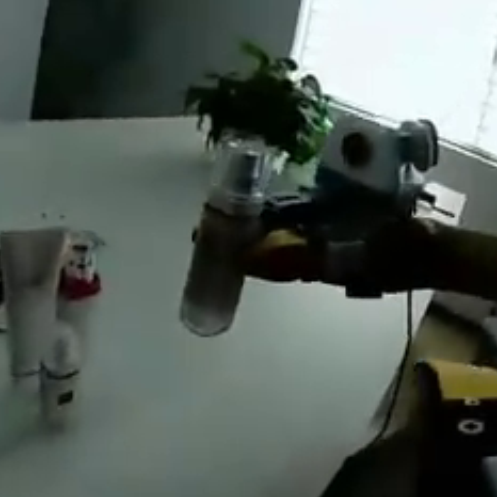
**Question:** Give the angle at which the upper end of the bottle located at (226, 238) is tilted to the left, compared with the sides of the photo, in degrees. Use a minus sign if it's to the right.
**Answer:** -14

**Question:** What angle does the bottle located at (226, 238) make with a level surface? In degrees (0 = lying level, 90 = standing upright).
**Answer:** 83°.

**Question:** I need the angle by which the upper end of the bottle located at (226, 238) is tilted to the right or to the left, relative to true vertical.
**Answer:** 2° left.

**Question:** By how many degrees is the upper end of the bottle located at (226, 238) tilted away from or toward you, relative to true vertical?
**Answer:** 6° away.

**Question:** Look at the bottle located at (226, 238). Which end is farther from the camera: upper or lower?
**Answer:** Lower.

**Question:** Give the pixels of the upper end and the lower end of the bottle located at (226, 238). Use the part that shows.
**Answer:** (248, 140) and (200, 335)

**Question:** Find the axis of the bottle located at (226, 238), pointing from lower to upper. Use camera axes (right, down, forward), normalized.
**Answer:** (0.23, -0.92, -0.32)

